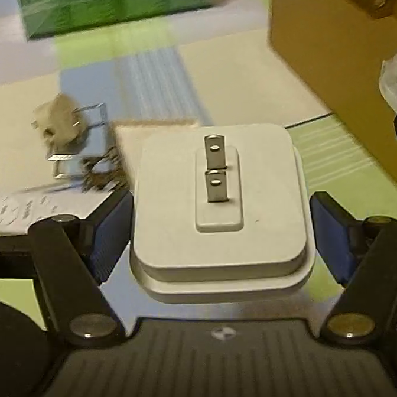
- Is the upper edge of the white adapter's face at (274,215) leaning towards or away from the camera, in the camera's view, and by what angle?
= away from the camera by 28 degrees
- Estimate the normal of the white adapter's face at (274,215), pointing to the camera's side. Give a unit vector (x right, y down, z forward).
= x=-0.08, y=-0.51, z=-0.86
